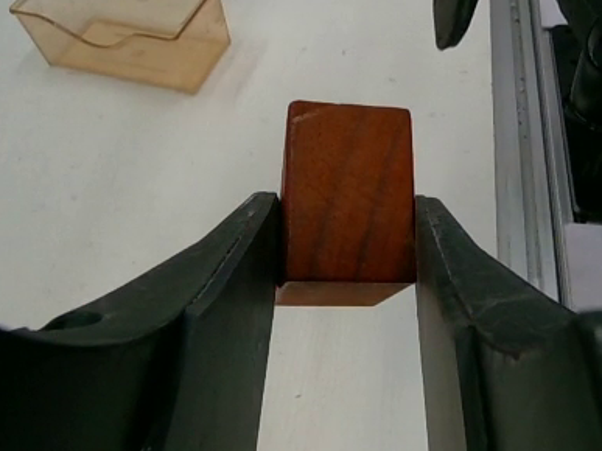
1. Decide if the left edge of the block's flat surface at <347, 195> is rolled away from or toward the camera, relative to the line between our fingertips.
toward
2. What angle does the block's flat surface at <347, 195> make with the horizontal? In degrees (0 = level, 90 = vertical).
21°
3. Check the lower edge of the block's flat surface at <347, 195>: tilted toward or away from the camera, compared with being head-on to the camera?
toward
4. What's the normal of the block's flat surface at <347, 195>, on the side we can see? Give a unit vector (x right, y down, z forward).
(0.04, -0.24, -0.97)
